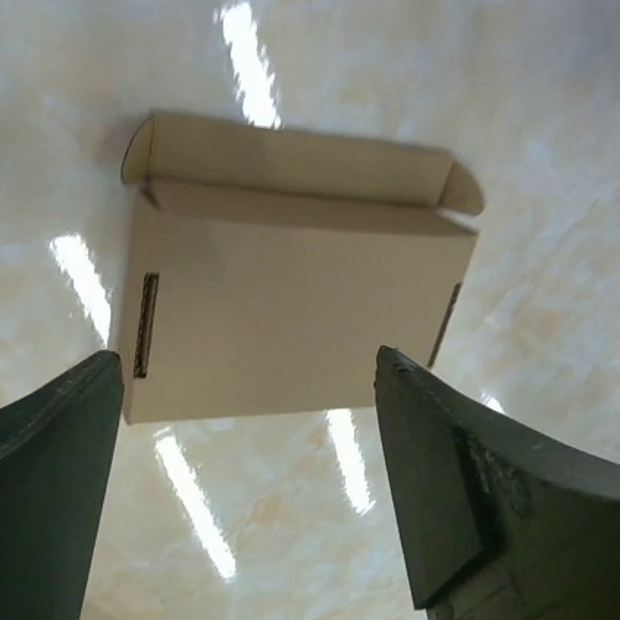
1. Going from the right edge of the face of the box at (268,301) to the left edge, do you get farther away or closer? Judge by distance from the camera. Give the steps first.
Normal (right, down, forward): x=0.42, y=0.47, z=-0.78
Result: closer
